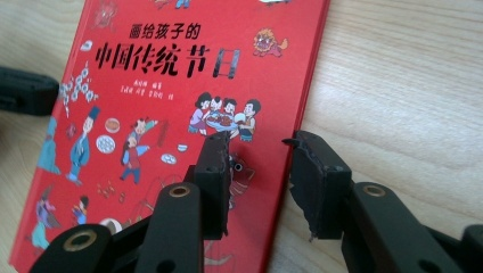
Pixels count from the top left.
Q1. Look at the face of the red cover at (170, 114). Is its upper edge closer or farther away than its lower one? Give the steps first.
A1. Normal (right, down, forward): [-0.39, -0.14, -0.91]
Result: farther away

